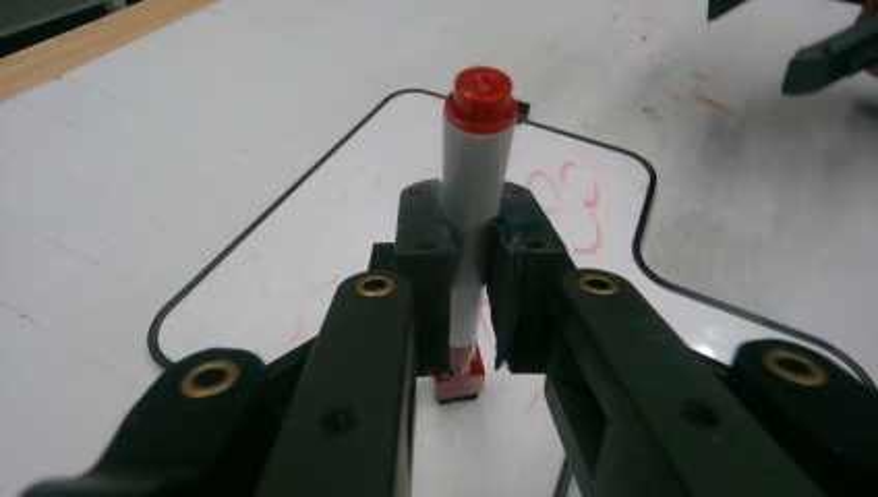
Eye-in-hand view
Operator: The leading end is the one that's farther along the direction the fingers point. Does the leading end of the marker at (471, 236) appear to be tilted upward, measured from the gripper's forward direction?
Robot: No
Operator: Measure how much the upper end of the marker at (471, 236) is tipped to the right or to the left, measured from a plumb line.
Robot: 3° left
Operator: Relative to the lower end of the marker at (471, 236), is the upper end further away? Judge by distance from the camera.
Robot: No
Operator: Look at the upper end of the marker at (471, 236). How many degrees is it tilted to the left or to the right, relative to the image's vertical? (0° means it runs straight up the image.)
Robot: 4° right
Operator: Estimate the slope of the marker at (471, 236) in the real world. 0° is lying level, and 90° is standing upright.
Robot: 82°
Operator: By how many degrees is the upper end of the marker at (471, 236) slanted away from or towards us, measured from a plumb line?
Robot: 7° away
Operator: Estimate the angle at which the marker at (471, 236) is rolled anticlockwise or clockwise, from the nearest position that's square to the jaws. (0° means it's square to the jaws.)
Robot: 0°
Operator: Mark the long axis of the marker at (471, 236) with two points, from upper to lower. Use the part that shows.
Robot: (481, 67) and (460, 402)
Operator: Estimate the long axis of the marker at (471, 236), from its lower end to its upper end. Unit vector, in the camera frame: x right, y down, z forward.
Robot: [0.00, -0.74, -0.68]
